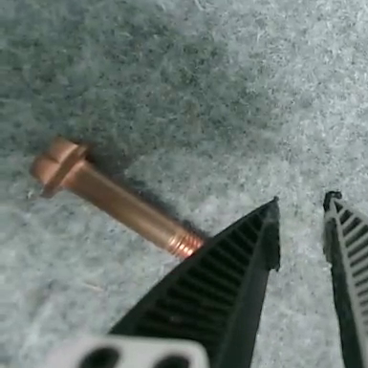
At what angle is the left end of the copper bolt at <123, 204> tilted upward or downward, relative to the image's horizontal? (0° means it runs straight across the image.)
33 deg up.
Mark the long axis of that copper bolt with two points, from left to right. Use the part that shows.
<41, 151> and <197, 252>
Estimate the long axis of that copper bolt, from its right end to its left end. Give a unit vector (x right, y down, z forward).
(-0.81, -0.58, -0.08)
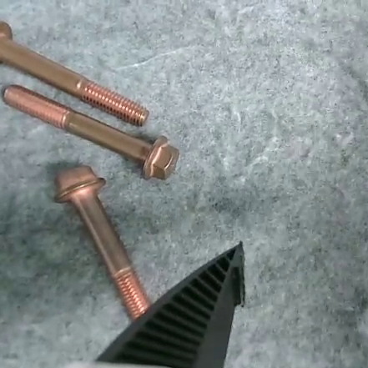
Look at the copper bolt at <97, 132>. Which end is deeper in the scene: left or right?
Left.
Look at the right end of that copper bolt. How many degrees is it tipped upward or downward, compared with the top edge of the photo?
24 deg down.
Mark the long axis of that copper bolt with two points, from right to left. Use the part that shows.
<175, 166> and <3, 92>
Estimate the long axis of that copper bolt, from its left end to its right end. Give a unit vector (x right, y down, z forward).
(0.90, 0.40, -0.18)
